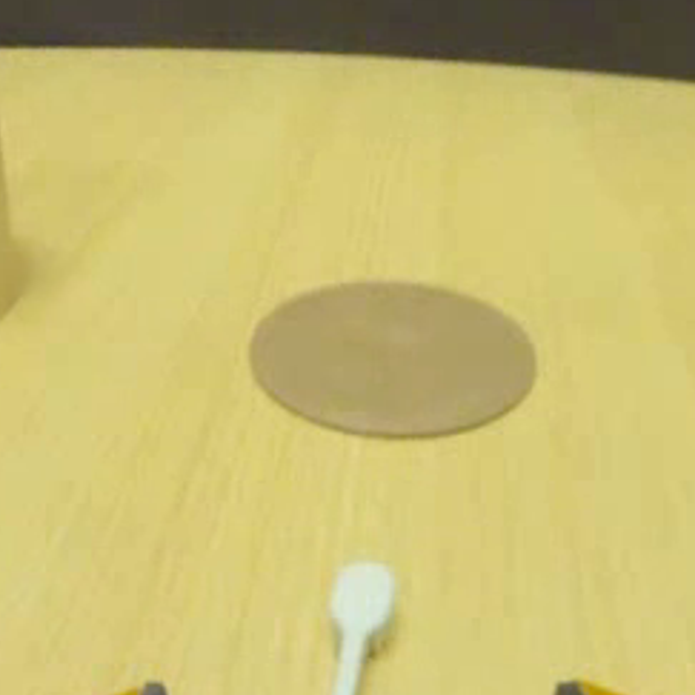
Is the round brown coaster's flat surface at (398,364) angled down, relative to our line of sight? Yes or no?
no
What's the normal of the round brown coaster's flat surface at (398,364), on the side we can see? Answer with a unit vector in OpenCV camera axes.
x=0.05, y=-0.83, z=-0.56
